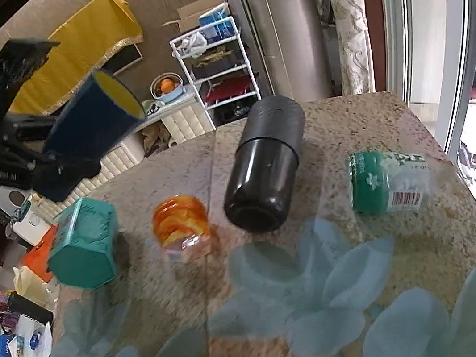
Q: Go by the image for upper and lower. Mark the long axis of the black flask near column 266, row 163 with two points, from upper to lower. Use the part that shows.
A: column 282, row 95 and column 253, row 233
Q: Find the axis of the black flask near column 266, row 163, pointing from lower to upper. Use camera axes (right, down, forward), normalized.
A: x=0.19, y=-0.82, z=0.54
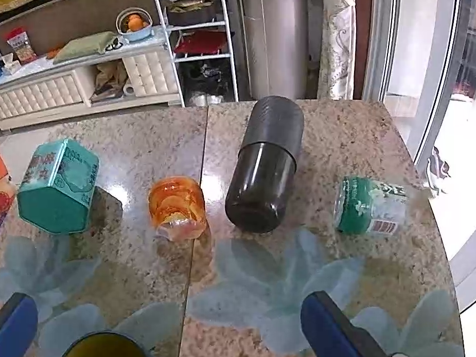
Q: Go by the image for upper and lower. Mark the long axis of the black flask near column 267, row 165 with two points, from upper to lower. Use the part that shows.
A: column 282, row 96 and column 249, row 233
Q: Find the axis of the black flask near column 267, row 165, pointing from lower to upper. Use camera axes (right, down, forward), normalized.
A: x=0.26, y=-0.83, z=0.50
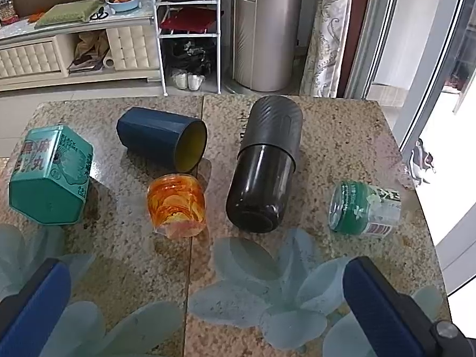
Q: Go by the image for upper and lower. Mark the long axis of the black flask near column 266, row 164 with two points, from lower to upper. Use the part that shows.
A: column 254, row 233 and column 276, row 94
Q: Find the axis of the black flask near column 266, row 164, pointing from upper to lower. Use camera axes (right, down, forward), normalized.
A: x=-0.18, y=0.85, z=-0.50
